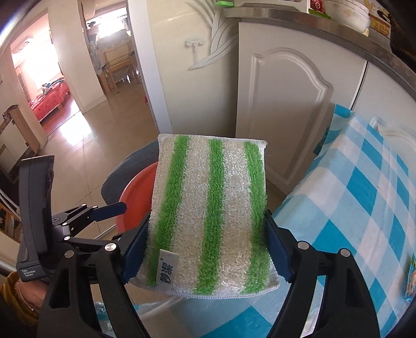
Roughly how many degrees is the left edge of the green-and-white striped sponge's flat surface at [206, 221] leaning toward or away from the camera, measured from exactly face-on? 2° toward the camera
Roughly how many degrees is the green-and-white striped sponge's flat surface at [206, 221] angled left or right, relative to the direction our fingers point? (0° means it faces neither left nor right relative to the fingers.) 3° right
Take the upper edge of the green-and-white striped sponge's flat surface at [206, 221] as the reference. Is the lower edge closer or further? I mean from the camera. Closer
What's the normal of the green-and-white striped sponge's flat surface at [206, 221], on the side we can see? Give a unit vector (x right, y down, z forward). x=0.04, y=-0.48, z=-0.87
